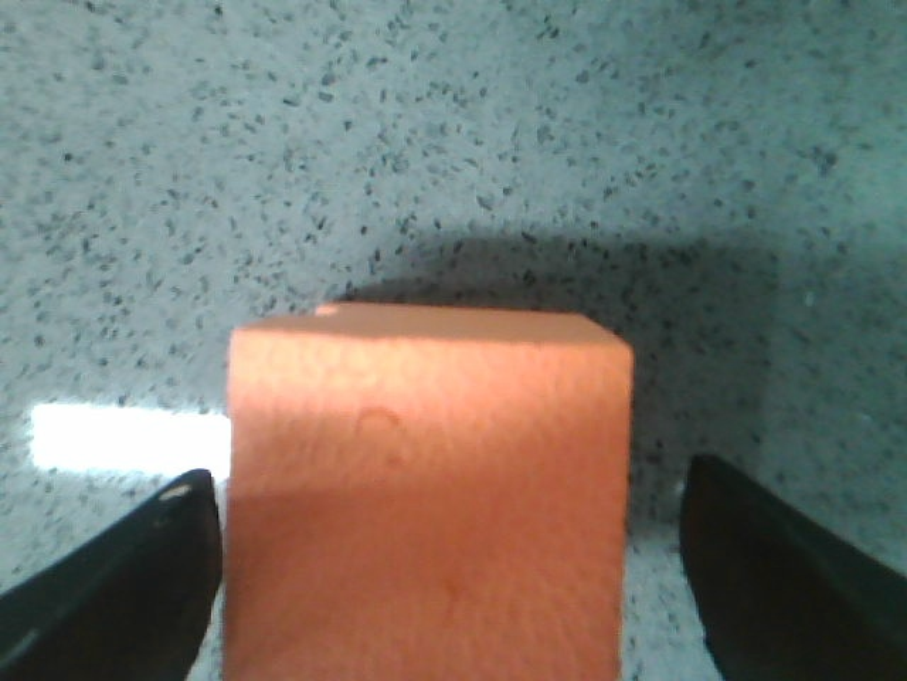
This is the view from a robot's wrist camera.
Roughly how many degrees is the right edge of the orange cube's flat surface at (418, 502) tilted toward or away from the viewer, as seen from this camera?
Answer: Toward by 4 degrees.
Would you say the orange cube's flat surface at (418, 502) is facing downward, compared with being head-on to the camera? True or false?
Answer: True.
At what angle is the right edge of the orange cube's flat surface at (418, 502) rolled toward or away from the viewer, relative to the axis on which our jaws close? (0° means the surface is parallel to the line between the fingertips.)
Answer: 0 degrees.
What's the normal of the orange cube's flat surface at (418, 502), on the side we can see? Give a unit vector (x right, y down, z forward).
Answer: [-0.02, 0.07, -1.00]
